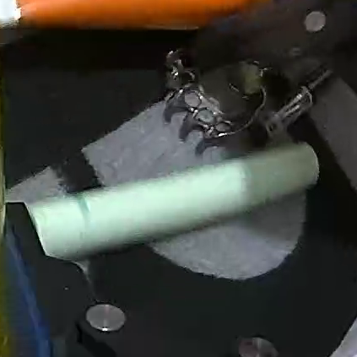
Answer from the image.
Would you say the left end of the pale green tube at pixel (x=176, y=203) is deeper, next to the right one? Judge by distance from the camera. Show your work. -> Ends: left (x=31, y=238); right (x=317, y=159)
Axis, right to left (right, down, forward): [-0.82, 0.18, -0.54]
Result: No
